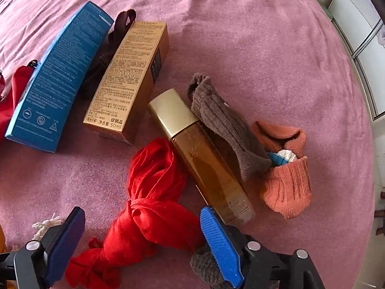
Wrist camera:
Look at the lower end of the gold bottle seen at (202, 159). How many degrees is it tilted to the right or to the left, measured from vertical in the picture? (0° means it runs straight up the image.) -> 33 degrees right
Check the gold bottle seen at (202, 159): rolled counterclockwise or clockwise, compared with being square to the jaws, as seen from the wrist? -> CCW
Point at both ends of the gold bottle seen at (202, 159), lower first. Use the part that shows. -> (241, 225) and (157, 96)
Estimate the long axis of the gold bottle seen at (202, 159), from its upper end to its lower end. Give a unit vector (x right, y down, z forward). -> (0.56, 0.82, -0.14)
